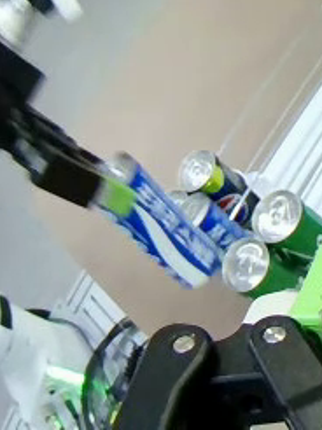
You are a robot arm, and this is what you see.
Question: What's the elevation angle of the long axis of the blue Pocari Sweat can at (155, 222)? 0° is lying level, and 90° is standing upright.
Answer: 82 degrees

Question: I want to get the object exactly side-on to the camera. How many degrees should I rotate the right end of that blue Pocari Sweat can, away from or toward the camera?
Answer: Turn it toward the camera by 40 degrees

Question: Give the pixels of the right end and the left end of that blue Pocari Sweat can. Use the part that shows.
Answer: (212, 275) and (102, 167)

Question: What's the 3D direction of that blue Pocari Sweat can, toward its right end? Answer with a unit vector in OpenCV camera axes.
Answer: (0.56, 0.53, 0.64)

